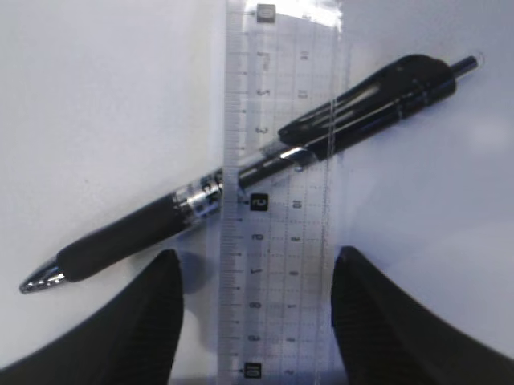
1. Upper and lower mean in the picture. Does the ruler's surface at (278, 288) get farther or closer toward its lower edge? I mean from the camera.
Farther
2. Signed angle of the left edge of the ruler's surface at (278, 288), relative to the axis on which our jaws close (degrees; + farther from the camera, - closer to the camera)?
-3
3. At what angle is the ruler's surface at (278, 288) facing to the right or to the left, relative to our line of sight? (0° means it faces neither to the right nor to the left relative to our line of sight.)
8° right
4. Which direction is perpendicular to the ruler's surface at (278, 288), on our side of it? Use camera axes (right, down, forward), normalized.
[0.07, 0.13, -0.99]
